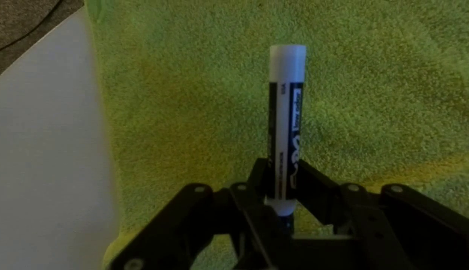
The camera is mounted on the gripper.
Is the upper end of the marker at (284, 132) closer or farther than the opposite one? Closer
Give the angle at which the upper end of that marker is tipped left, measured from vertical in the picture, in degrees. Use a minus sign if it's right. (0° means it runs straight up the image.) -2
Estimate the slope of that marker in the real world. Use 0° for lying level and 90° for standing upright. 9°
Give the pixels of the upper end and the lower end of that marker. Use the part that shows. (287, 44) and (281, 218)
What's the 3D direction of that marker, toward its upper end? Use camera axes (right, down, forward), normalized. (-0.01, -0.97, -0.24)
